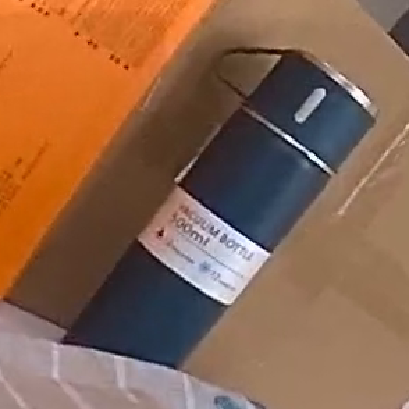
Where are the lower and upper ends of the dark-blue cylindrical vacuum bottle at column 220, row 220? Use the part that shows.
column 103, row 369 and column 340, row 75

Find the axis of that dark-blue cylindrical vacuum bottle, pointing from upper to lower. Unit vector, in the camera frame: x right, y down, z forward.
[-0.61, 0.79, 0.06]

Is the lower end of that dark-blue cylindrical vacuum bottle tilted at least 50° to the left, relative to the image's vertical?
no

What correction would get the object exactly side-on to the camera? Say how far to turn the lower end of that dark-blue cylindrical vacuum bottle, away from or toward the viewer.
turn it 4° toward the viewer

